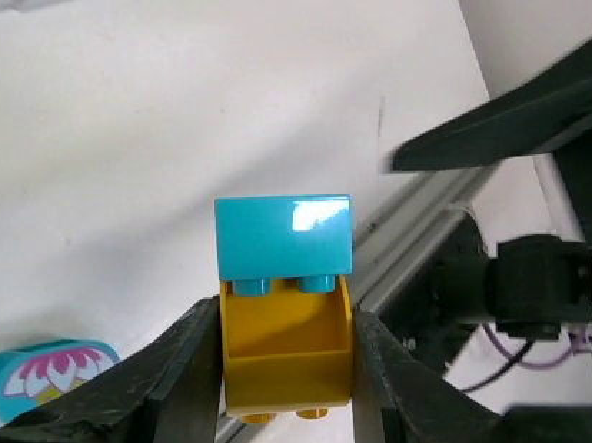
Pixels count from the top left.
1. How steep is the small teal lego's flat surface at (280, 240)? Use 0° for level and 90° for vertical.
38 deg.
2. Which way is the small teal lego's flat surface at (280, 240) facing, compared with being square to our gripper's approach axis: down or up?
Up.
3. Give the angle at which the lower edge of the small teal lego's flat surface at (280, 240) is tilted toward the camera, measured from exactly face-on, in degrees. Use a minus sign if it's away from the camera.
-5
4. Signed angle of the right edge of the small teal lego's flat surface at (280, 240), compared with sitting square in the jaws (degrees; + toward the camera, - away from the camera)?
-9
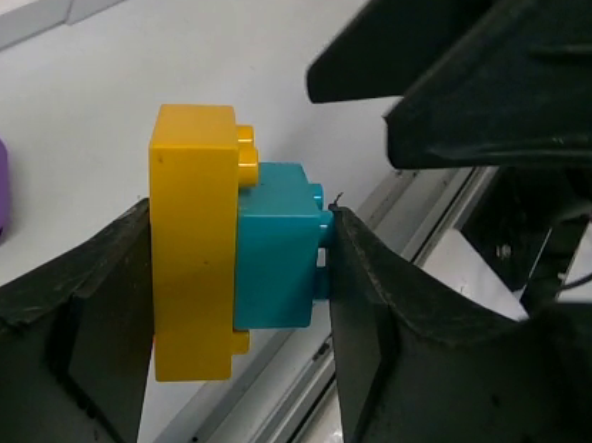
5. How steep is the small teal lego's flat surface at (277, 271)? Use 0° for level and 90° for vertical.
50 deg.
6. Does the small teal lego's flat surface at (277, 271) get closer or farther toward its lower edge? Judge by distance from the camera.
Farther.
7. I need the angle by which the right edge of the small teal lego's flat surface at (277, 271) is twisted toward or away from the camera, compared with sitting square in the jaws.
Away from the camera by 6 deg.
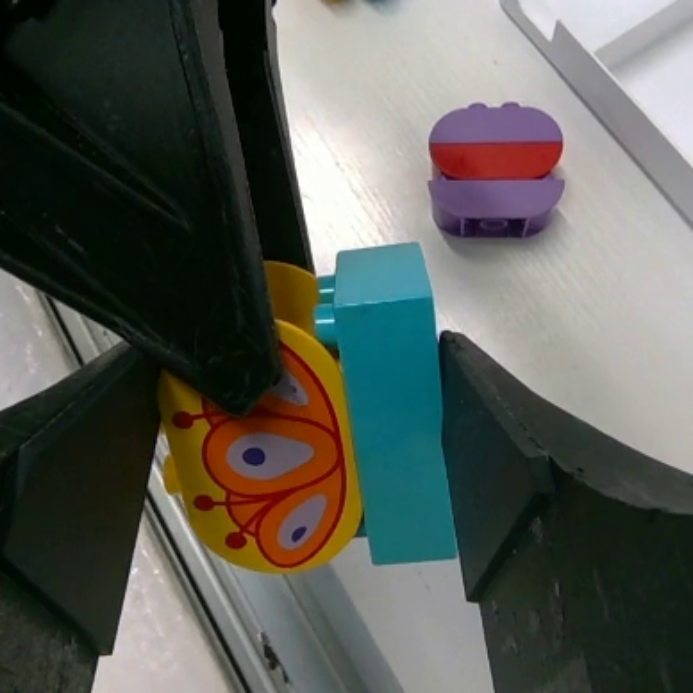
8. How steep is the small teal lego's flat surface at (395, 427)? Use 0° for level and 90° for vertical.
31 deg.
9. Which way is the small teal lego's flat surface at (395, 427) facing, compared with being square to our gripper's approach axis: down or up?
Up.
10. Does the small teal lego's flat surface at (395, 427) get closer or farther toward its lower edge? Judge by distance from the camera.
Farther.
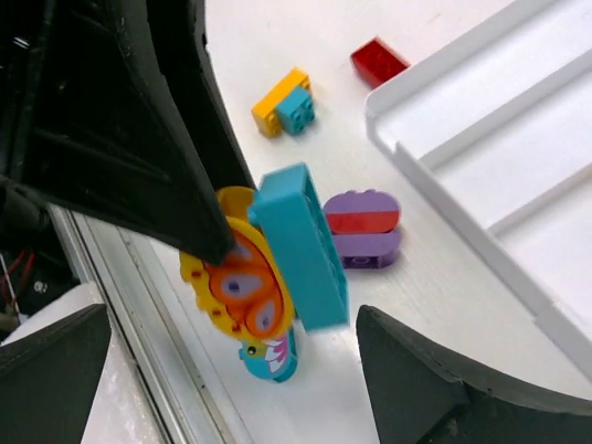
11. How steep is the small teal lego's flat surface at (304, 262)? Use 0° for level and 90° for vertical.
53 deg.
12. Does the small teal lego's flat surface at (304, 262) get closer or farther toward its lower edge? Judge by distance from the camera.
Farther.
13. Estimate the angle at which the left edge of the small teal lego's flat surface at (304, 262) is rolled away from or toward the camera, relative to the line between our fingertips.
Away from the camera by 5 deg.
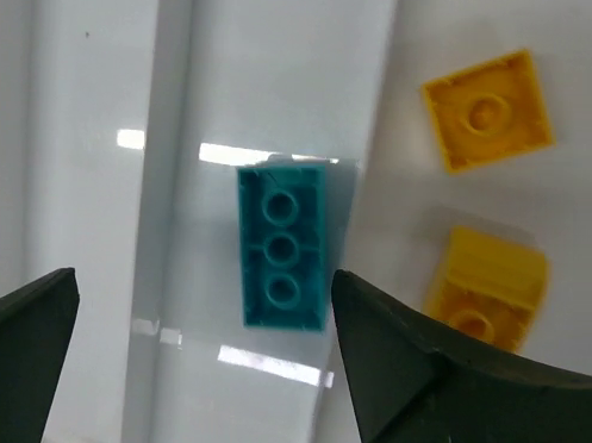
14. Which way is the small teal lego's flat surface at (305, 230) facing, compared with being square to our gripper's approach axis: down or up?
Up.
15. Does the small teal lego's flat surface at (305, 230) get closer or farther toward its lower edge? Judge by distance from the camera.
Farther.
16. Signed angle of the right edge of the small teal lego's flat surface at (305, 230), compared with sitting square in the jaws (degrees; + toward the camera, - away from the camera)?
15
